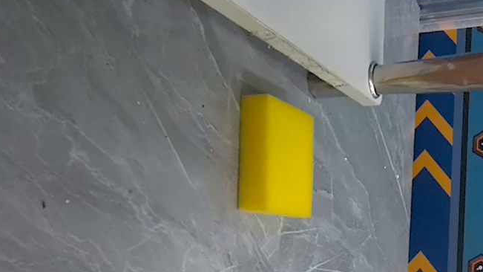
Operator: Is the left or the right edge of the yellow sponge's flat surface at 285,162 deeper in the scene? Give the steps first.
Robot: Normal (right, down, forward): [0.78, -0.07, -0.63]
Result: the right edge
